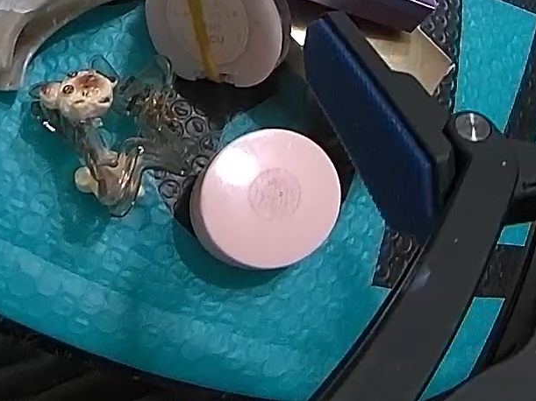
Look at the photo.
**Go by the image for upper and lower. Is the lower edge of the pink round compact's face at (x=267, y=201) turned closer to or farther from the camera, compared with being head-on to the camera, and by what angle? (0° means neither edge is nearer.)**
Closer to the camera by 6°.

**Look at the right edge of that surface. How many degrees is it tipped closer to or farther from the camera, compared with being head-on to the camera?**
Farther from the camera by 22°.

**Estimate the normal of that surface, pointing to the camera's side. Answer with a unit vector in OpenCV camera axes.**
(0.38, -0.09, -0.92)

